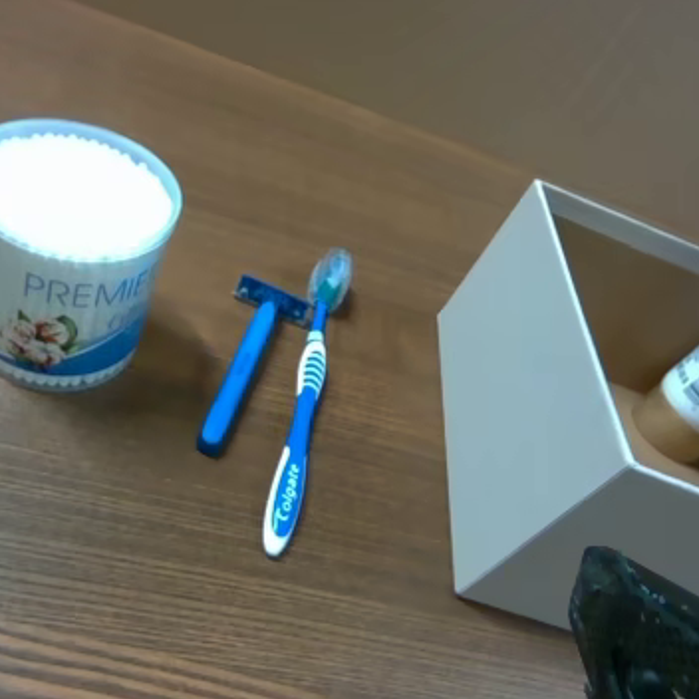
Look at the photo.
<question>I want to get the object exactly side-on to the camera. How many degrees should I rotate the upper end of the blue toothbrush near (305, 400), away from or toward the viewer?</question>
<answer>Turn it 44 degrees toward the viewer</answer>
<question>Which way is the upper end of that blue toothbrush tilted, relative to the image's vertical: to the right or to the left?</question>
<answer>To the right</answer>
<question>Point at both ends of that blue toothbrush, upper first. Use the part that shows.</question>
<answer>(334, 248) and (275, 558)</answer>
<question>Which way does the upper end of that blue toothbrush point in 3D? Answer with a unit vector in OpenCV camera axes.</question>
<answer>[0.09, -0.68, 0.73]</answer>
